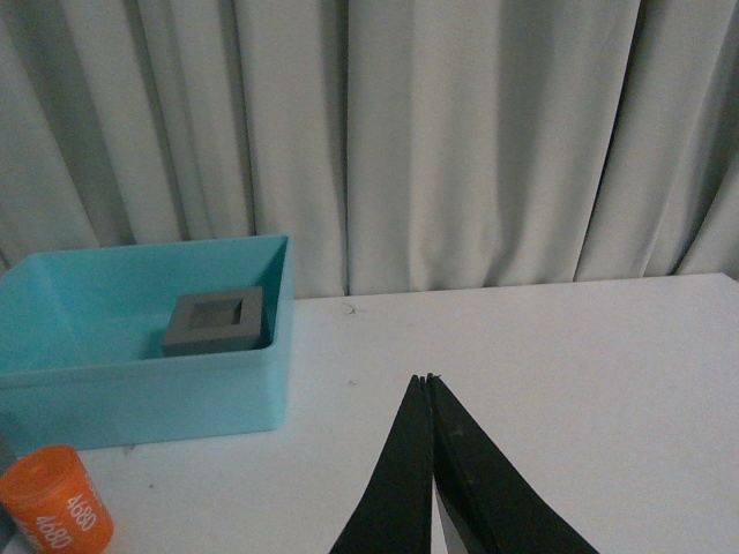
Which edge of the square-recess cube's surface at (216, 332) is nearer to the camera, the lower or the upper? the lower edge
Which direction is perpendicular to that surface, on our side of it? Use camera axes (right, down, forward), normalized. [-0.03, -0.86, -0.50]
